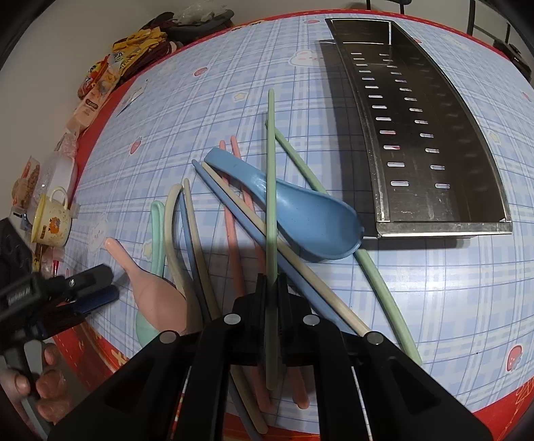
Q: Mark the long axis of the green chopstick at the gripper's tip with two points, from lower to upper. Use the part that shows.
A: (x=272, y=389) and (x=270, y=88)
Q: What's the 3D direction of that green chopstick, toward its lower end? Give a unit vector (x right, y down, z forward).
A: [0.00, 0.94, -0.34]
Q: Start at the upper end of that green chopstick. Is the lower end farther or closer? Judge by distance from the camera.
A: closer
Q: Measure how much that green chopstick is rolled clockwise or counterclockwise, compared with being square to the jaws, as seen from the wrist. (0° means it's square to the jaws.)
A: 0 degrees
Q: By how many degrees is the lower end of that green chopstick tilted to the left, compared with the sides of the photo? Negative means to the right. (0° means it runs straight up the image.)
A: 0
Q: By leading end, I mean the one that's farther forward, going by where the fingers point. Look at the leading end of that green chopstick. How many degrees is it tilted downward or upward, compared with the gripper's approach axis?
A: upward by 57 degrees
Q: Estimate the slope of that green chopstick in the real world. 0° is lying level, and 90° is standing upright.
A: 2 degrees
